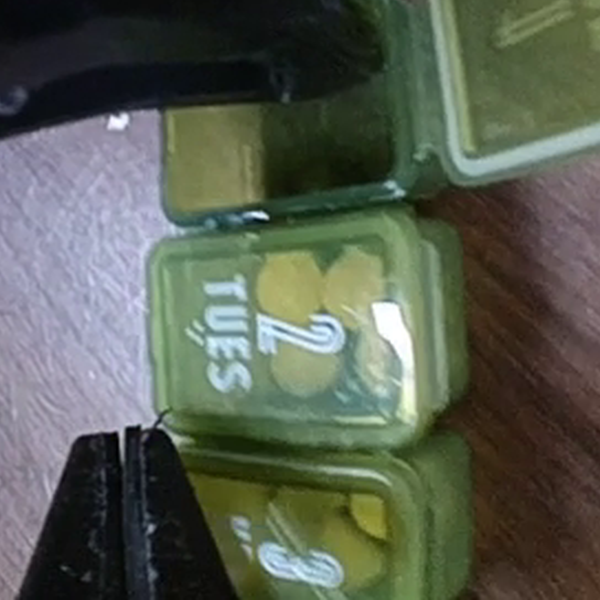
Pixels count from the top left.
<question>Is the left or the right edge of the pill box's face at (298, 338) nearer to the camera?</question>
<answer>The right edge.</answer>
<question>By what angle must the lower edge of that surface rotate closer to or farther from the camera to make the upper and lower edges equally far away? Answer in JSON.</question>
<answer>{"turn": "closer", "degrees": 6}</answer>
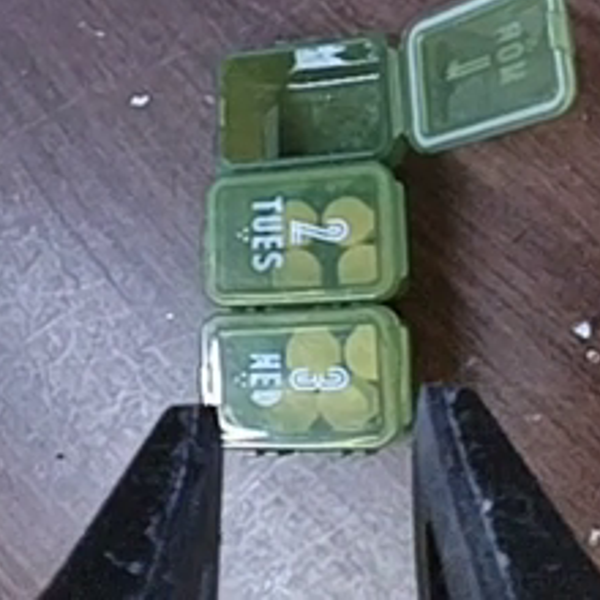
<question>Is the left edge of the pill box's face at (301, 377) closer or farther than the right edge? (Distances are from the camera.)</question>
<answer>Farther.</answer>
